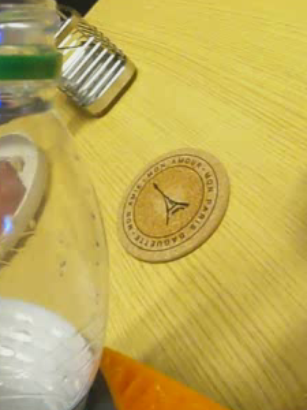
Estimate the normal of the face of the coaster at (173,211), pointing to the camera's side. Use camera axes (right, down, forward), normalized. [-0.58, -0.45, -0.68]
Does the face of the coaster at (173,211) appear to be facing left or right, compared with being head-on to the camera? Left
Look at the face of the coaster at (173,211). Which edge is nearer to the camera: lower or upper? The lower edge
